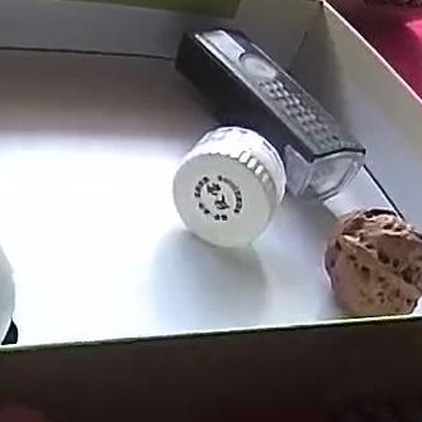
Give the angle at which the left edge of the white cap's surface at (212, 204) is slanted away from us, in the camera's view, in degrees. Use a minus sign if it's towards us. 21
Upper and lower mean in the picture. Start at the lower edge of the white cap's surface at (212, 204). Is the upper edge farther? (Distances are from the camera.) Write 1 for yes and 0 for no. 0
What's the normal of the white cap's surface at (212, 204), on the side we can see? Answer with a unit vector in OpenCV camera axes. x=-0.33, y=0.41, z=-0.85
